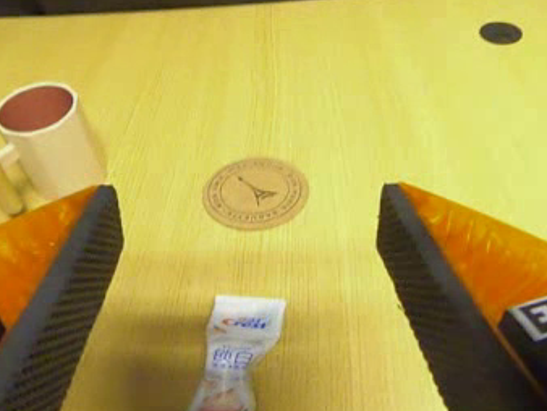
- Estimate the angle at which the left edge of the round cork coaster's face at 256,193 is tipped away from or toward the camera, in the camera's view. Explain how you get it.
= Normal (right, down, forward): x=-0.09, y=-0.58, z=-0.81
Result: 8 degrees away from the camera
